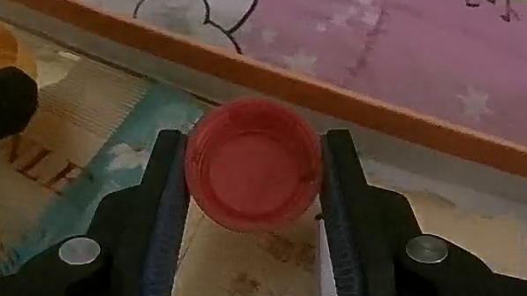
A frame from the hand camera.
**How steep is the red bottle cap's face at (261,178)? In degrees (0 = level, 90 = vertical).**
9 degrees

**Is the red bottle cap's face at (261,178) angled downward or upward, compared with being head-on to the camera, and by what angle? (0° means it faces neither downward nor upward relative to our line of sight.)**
up by 7 degrees

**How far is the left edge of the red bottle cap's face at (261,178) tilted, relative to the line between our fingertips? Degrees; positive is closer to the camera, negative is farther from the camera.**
-8

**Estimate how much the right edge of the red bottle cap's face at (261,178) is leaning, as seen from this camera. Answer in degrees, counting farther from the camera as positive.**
-8

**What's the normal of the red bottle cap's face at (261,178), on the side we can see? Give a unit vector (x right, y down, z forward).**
x=-0.13, y=-0.17, z=-0.98

